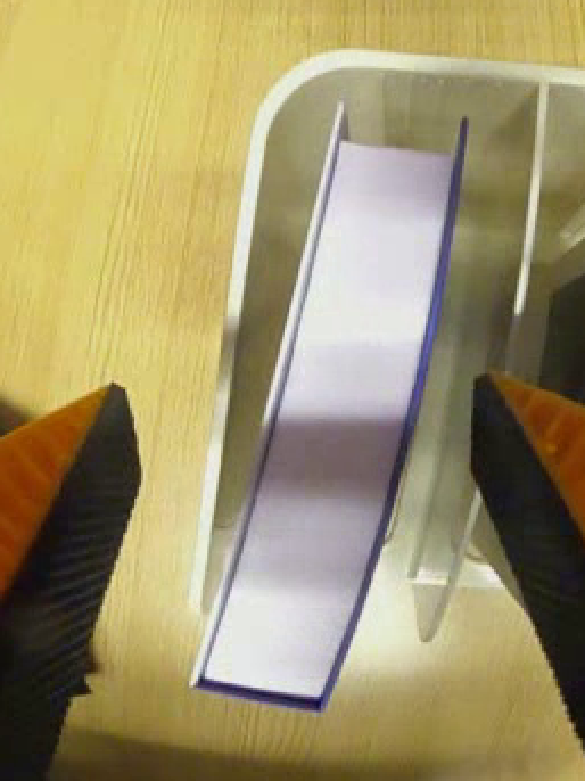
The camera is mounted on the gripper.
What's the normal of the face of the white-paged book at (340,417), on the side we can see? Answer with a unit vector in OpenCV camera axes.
x=-0.08, y=-0.06, z=-1.00

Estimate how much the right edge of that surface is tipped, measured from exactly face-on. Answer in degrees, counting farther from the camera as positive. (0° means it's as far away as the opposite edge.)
-1

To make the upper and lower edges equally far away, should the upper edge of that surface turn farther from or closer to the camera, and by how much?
Turn it closer to the camera by 1°

